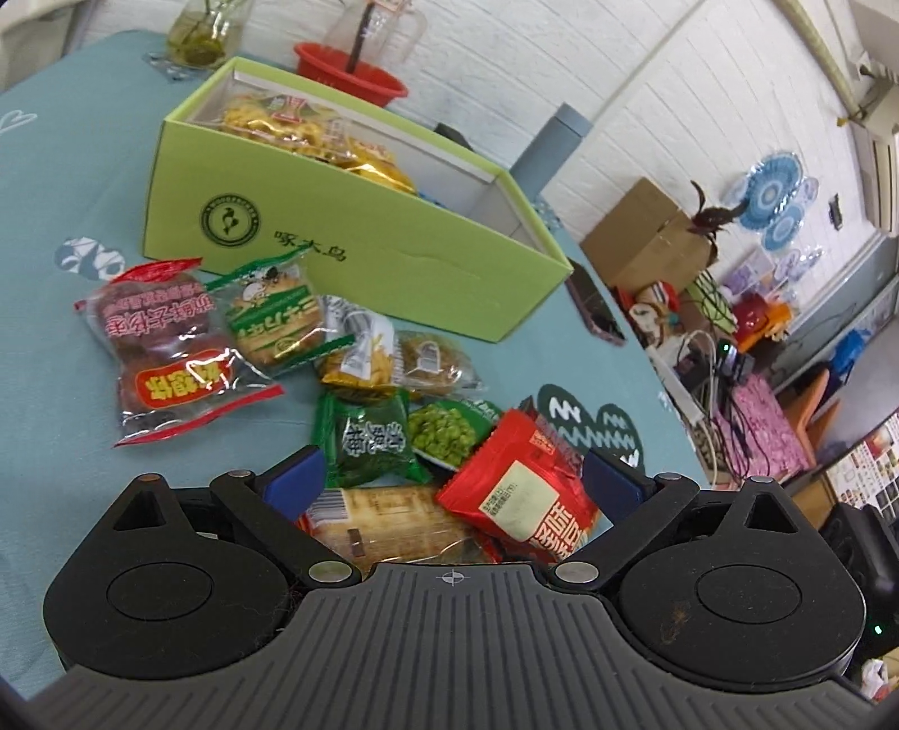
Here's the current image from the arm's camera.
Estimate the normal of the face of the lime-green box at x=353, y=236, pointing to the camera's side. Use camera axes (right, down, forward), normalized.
x=0.22, y=0.79, z=-0.57

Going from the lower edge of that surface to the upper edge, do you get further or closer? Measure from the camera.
Closer

